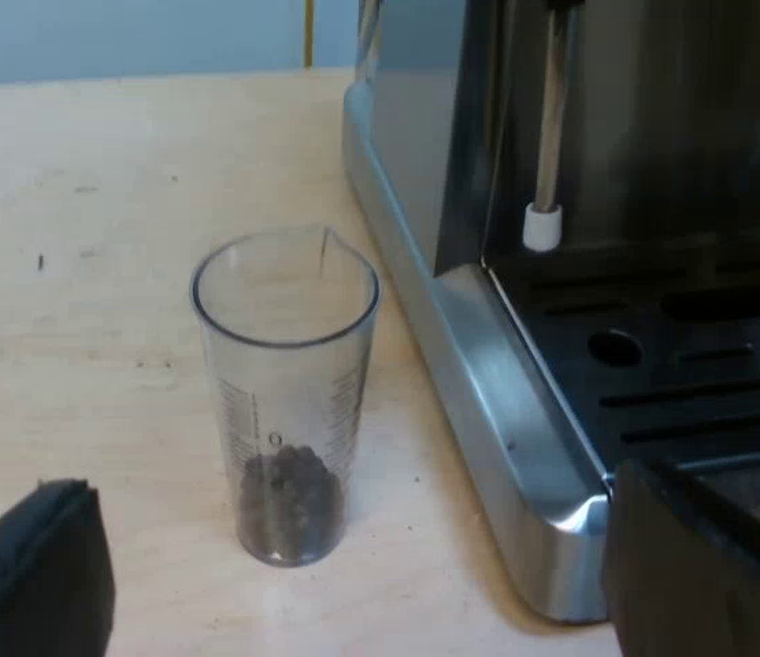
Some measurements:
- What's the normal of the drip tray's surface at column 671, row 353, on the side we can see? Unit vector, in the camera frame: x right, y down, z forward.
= (0.07, -0.75, -0.66)
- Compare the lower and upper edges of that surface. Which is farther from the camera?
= Upper.
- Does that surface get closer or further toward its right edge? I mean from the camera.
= Further.
